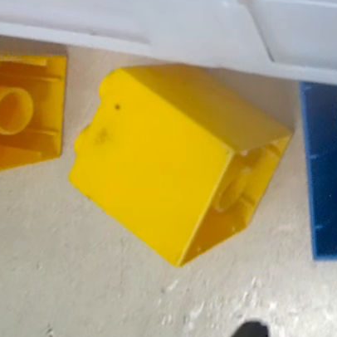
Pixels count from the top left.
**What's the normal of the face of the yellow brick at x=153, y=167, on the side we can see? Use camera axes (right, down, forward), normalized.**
[-0.60, 0.14, -0.78]

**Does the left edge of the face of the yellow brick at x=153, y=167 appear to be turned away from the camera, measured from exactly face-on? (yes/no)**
Yes

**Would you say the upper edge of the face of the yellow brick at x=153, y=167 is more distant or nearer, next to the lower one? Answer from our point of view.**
Nearer

